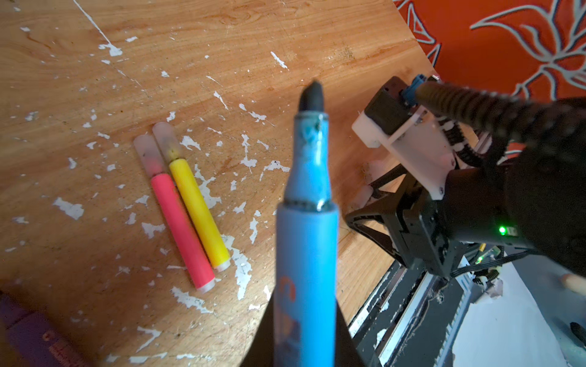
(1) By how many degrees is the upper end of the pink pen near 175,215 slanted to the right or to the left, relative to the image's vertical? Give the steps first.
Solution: Ends: upper 141,135; lower 208,290
Result: Left by 23°
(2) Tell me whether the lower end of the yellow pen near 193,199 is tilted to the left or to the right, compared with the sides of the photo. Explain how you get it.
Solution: Ends: lower 224,269; upper 159,122
Result: Right
